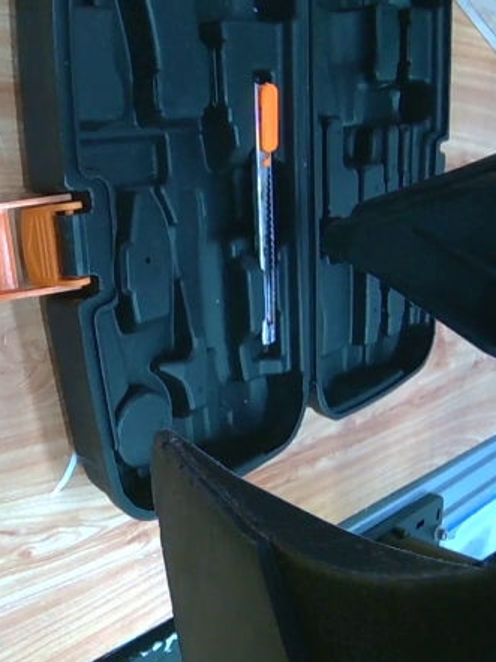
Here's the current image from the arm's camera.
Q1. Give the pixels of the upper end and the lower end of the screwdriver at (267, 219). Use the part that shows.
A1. (262, 80) and (270, 346)

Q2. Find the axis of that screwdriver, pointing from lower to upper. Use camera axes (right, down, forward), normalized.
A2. [-0.04, -0.95, -0.30]

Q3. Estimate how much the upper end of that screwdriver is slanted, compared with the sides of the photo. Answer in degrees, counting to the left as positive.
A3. 2

